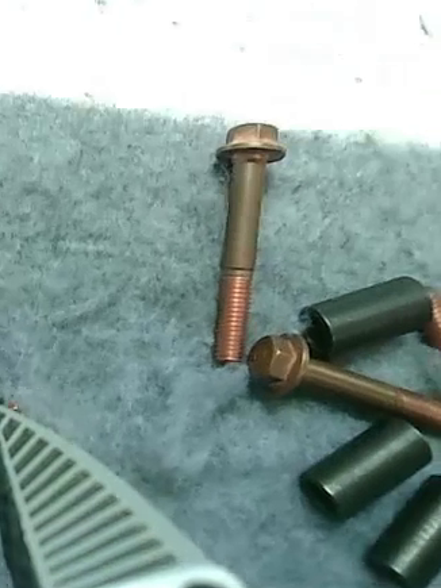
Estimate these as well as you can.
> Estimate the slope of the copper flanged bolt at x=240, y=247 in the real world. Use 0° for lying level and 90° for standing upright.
6 degrees
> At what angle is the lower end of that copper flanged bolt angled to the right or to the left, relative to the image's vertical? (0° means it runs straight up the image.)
6 degrees left
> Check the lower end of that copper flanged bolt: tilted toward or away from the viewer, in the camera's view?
toward
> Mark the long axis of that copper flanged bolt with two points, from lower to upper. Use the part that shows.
x=228, y=363 and x=253, y=123
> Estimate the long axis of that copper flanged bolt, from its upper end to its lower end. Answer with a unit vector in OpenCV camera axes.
(-0.09, 0.99, -0.08)
